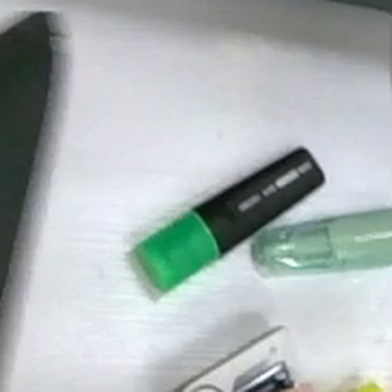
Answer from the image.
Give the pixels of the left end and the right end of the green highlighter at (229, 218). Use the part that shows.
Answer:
(139, 277) and (315, 161)
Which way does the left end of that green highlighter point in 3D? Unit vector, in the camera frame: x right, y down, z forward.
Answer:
x=-0.80, y=0.47, z=-0.38
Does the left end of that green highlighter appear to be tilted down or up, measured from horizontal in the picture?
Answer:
Down
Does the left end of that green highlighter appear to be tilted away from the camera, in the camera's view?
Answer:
No
